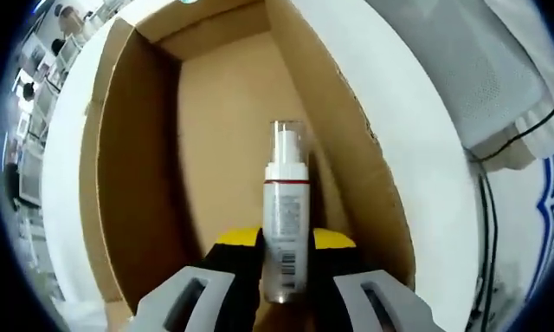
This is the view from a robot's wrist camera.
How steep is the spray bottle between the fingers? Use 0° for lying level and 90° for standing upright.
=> 4°
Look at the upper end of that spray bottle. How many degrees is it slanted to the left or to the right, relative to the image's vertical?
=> Right by 1°
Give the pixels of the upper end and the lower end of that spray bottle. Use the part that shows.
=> (288, 121) and (284, 302)
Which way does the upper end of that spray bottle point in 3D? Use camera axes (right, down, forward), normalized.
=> x=0.04, y=-0.96, z=0.26
